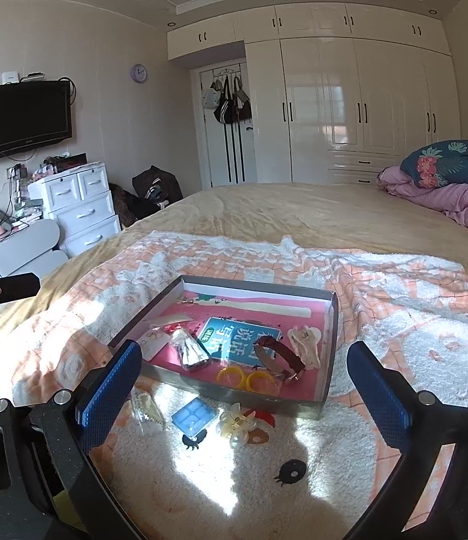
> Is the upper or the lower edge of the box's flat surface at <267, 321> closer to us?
lower
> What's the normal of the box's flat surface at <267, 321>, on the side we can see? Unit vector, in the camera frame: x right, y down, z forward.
[-0.08, -0.89, -0.46]
